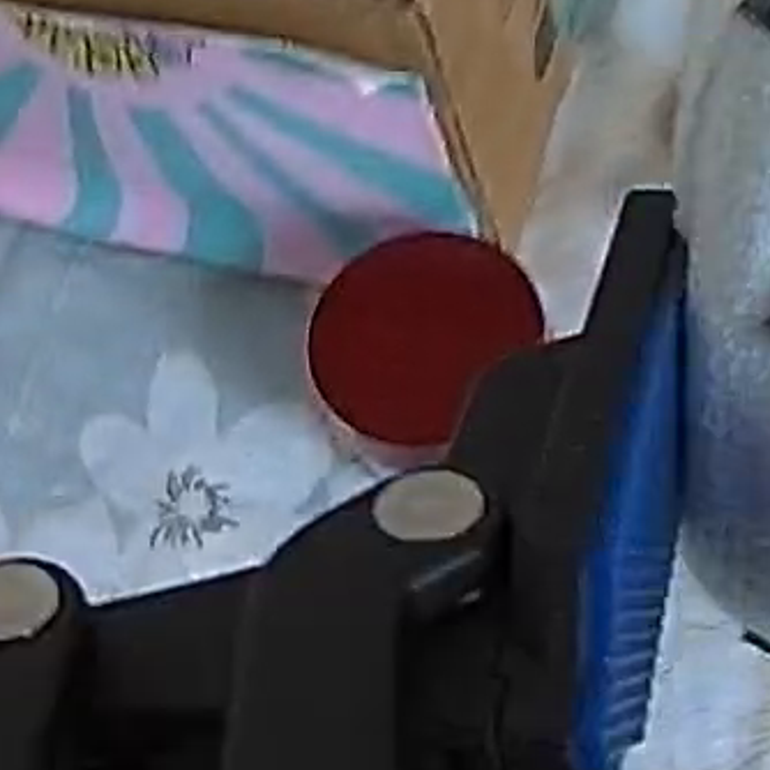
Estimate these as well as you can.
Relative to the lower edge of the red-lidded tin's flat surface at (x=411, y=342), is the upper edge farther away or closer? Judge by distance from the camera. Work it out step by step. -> Normal (right, down, forward): (-0.27, -0.35, -0.90)
Result: farther away
